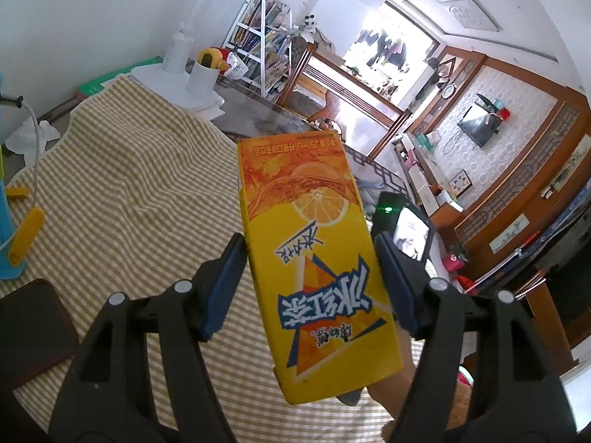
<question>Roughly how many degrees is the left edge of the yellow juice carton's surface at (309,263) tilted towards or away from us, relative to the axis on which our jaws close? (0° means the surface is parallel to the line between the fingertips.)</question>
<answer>towards us by 1°</answer>
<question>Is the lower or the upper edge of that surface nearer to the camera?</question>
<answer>the lower edge</answer>
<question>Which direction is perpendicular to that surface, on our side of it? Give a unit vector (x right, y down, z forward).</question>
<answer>x=-0.03, y=-0.32, z=-0.95</answer>
